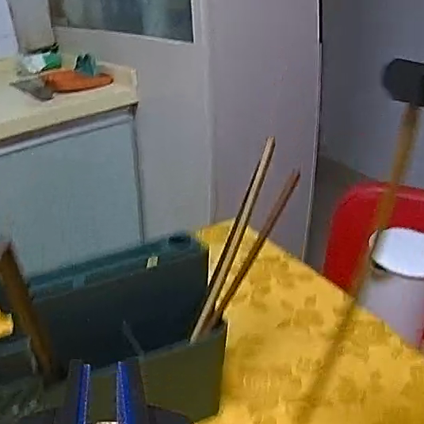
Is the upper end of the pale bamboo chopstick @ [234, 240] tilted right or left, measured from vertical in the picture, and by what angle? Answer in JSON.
{"direction": "right", "degrees": 21}

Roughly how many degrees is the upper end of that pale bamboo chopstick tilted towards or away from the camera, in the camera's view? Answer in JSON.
{"direction": "none", "degrees": 0}

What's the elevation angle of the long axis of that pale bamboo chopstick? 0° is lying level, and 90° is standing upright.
54 deg

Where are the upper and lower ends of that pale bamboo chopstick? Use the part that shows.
[272, 137] and [192, 342]

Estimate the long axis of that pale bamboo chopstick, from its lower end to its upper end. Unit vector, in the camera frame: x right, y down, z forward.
(0.36, -0.93, 0.03)

